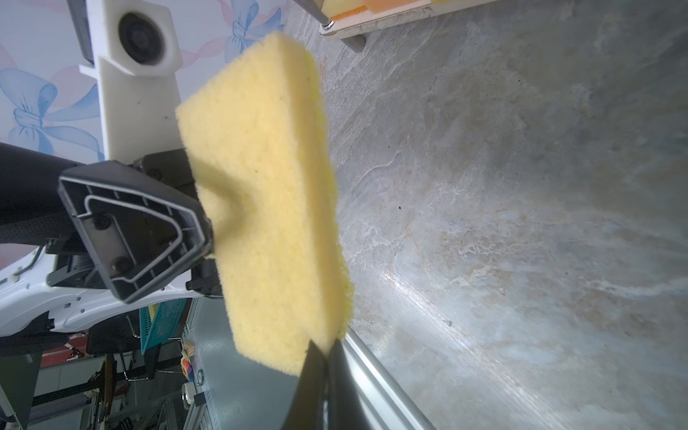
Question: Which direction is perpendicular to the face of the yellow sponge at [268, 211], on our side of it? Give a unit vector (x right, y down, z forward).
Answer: [-0.47, 0.20, -0.86]

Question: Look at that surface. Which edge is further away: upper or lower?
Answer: lower

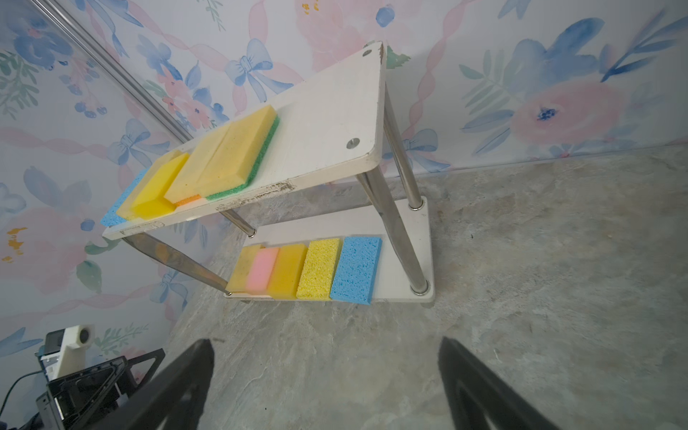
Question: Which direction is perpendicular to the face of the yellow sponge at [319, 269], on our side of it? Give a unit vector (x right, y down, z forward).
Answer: [-0.41, -0.58, -0.71]

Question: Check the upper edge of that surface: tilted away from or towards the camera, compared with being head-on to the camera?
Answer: away

